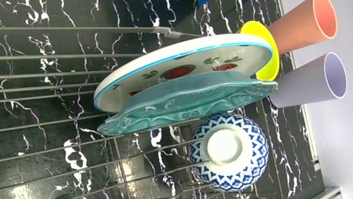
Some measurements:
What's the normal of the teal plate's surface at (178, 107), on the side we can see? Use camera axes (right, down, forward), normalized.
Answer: [0.30, 0.92, -0.24]
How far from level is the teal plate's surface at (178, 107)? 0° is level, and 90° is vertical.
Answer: 83 degrees.
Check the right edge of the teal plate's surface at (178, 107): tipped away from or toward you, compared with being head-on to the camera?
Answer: Away.
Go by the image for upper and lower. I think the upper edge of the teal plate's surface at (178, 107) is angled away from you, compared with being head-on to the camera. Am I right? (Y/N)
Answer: N
